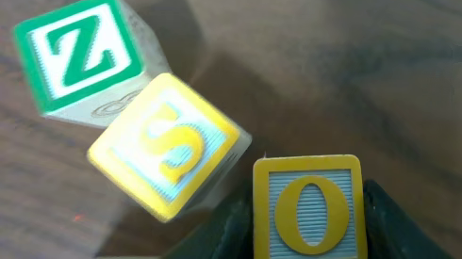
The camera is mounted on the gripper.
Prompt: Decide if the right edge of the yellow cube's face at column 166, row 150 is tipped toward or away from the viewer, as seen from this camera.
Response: Toward the viewer

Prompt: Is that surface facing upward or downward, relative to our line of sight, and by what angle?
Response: 1 degree upward

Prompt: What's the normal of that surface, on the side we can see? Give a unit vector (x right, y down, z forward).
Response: x=-0.15, y=-0.07, z=-0.99

